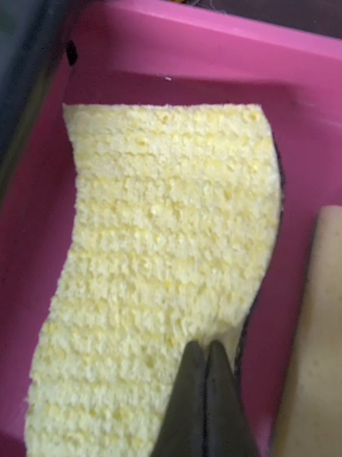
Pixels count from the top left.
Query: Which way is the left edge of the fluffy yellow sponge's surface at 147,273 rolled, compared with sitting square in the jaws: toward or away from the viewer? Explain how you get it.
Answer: Normal (right, down, forward): [-0.24, -0.08, -0.97]
Line between the fingertips: [1.00, 0.02, -0.10]
Result: Away from the viewer.
